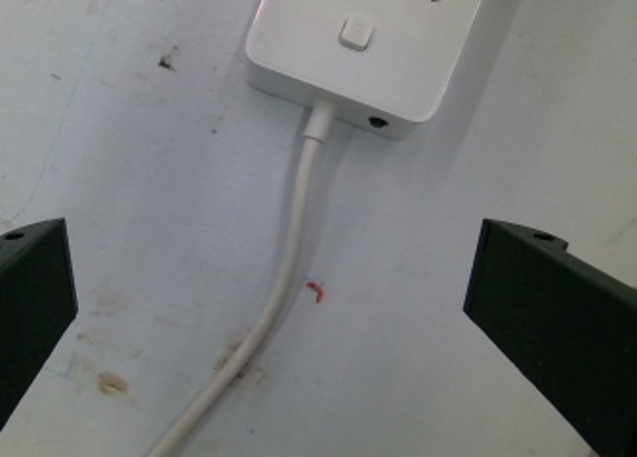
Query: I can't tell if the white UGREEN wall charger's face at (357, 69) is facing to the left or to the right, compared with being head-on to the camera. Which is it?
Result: Right.
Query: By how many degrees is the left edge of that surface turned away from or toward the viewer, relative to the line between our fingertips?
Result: Away by 4 deg.
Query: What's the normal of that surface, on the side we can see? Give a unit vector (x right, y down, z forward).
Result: (0.13, -0.02, -0.99)
